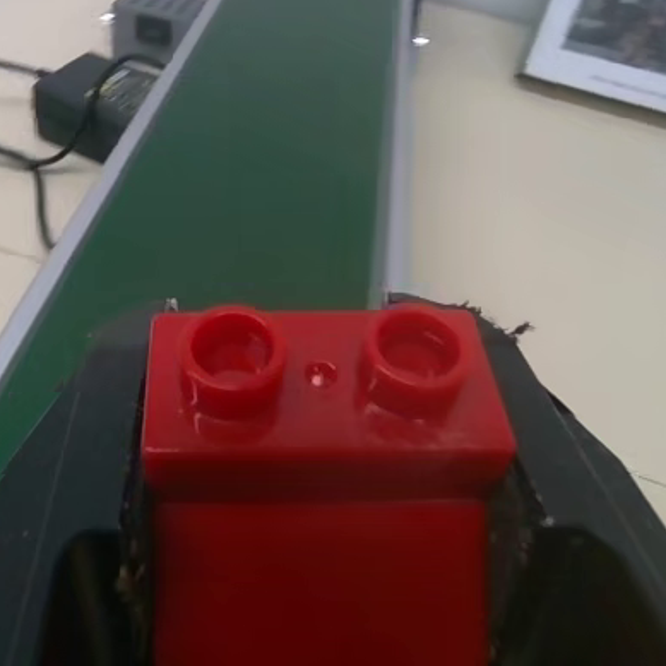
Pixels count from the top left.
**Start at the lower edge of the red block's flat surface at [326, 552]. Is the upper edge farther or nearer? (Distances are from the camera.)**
Nearer.

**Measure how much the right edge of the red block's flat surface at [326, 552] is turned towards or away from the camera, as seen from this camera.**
9° away.

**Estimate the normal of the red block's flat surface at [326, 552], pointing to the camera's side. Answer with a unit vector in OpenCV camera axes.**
(0.15, 0.25, -0.96)

